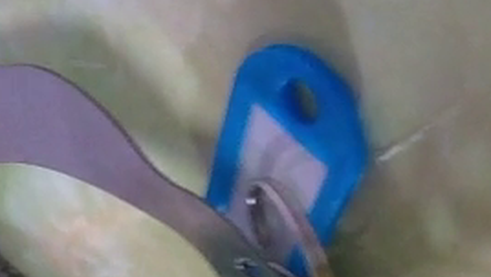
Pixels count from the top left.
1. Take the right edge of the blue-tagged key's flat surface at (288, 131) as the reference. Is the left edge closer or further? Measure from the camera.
further
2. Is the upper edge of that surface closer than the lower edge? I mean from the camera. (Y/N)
Y
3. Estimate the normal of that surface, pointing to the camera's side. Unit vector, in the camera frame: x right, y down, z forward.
(-0.72, 0.42, -0.54)
